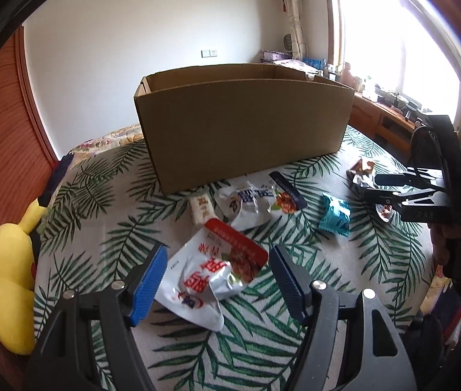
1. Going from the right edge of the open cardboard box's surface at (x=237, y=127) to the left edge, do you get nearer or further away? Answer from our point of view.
Nearer.
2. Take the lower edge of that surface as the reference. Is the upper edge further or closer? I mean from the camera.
Closer.
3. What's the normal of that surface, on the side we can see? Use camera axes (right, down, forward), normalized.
(0.38, 0.68, -0.63)
